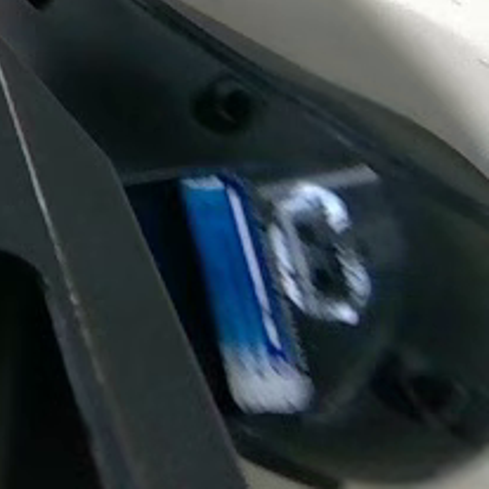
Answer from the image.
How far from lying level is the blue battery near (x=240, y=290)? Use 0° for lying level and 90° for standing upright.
7 deg
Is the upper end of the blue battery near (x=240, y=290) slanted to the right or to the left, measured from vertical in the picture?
Left
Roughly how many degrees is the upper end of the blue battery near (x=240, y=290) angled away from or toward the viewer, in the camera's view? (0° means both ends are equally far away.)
5 deg toward
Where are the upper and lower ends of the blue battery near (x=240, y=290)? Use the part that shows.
(x=206, y=177) and (x=278, y=415)
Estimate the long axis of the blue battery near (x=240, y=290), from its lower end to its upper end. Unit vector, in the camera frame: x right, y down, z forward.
x=-0.21, y=-0.98, z=-0.05
